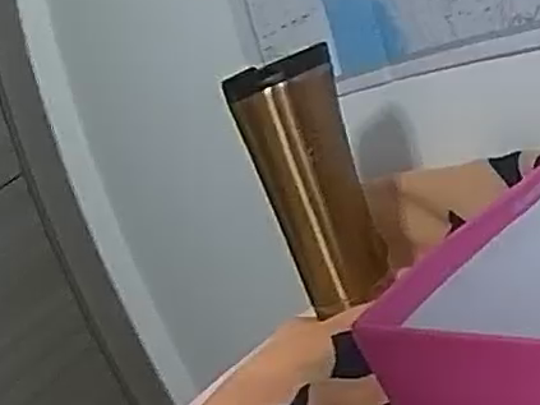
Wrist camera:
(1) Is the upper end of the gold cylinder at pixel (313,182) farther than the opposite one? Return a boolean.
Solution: false
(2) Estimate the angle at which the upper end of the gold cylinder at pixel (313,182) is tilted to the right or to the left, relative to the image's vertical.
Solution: left by 19 deg
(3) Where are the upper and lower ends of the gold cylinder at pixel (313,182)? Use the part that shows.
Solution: (273,59) and (359,305)
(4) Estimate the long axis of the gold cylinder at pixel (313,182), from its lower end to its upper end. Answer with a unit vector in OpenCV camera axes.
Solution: (-0.39, -0.89, -0.22)
